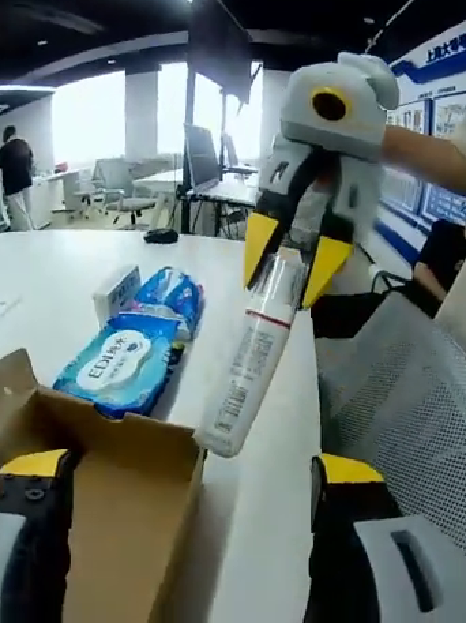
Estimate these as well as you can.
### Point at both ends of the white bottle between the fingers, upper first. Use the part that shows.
(287, 255) and (216, 453)

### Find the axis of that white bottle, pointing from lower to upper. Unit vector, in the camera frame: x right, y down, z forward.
x=0.33, y=-0.92, z=0.22

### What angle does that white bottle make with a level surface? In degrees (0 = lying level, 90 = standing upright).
43°

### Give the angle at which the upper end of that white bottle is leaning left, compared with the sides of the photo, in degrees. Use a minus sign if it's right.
-20

